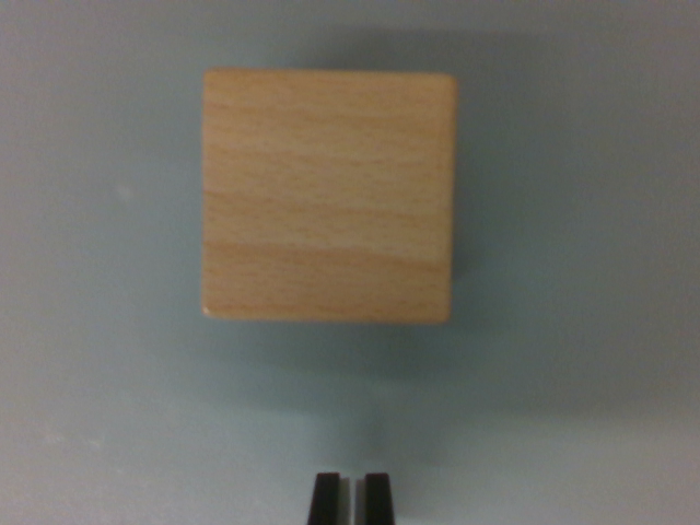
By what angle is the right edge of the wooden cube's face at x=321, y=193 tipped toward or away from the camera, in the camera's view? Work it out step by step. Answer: Normal (right, down, forward): (-0.01, 0.04, -1.00)
Result: toward the camera by 3°
